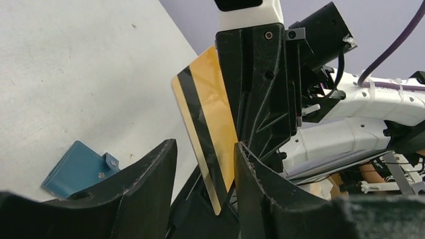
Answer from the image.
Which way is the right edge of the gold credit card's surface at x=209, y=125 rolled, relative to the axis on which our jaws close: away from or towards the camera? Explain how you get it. Normal (right, down, forward): [0.87, -0.02, -0.49]
Line between the fingertips: [1.00, 0.01, -0.02]
Result: away
